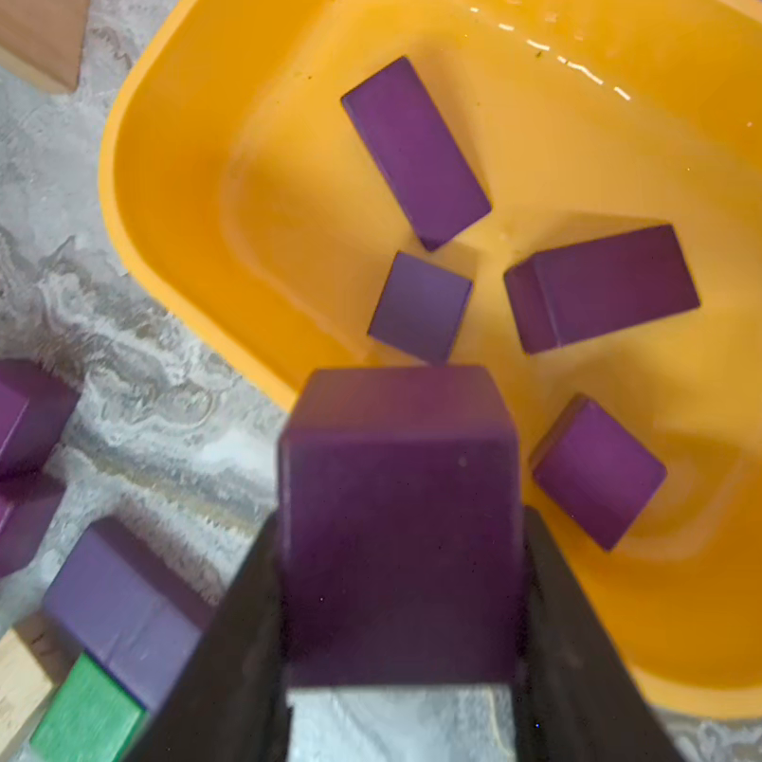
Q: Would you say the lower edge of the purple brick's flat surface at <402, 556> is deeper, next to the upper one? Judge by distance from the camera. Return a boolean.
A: true
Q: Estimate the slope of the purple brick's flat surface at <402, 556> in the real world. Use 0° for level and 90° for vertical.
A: 16°
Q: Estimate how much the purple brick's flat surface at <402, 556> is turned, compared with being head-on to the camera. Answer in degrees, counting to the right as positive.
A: 0
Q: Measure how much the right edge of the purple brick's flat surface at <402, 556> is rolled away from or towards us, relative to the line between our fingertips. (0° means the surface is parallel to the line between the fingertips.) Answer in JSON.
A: {"direction": "towards", "degrees": 1}
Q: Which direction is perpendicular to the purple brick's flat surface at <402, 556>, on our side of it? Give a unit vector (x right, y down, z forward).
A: x=-0.03, y=0.28, z=-0.96
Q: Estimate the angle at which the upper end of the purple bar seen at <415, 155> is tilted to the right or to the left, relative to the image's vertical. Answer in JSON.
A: {"direction": "left", "degrees": 29}
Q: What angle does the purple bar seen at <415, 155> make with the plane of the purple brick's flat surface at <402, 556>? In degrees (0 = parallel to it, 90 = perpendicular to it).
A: 1°
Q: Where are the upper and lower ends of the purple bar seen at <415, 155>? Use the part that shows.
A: <371, 75> and <459, 233>
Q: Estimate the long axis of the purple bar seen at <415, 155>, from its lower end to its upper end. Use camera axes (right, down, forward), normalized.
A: x=-0.51, y=-0.83, z=-0.20
